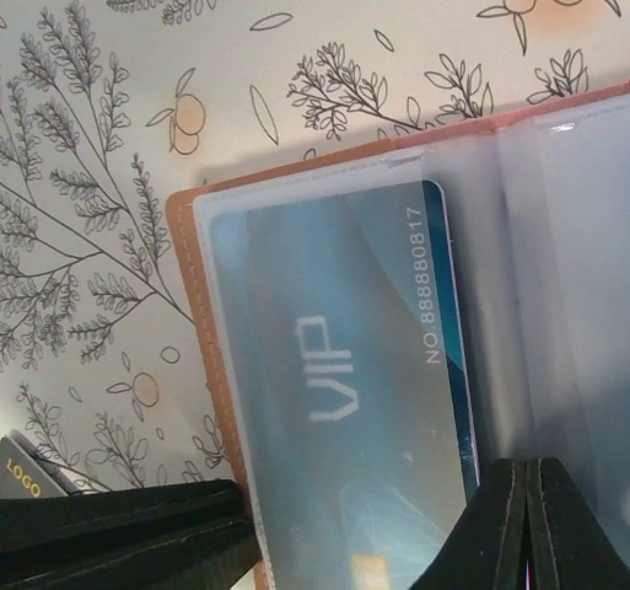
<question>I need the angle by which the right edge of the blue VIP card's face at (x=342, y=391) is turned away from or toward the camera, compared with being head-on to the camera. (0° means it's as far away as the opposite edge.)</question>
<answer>42° toward.</answer>
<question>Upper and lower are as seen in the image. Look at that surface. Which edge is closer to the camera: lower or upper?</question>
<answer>Upper.</answer>
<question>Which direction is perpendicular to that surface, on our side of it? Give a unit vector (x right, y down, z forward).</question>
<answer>x=-0.68, y=0.13, z=-0.72</answer>
